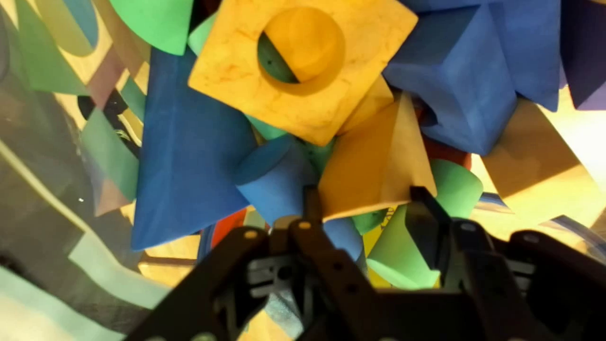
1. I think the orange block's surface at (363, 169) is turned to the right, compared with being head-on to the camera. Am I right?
No.
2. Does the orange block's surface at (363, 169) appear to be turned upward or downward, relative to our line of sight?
Up.
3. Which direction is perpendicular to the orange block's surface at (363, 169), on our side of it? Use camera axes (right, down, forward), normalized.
(-0.54, -0.66, -0.53)
